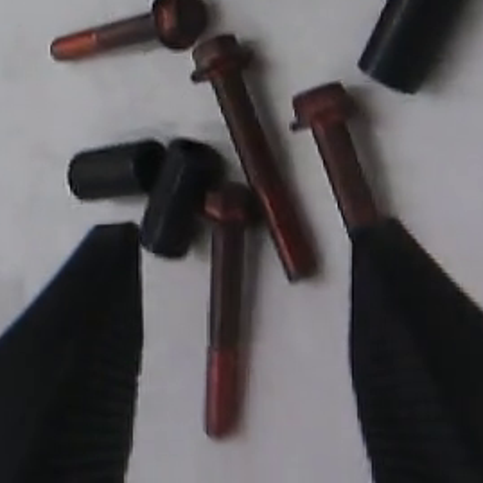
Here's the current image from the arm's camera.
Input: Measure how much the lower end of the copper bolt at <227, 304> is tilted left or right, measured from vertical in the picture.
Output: 2° left
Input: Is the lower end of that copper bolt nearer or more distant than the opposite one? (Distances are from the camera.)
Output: more distant
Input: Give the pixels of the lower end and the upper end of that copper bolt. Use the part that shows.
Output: <222, 437> and <231, 184>
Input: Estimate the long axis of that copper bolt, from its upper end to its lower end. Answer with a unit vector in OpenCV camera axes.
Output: [-0.04, 0.94, 0.35]
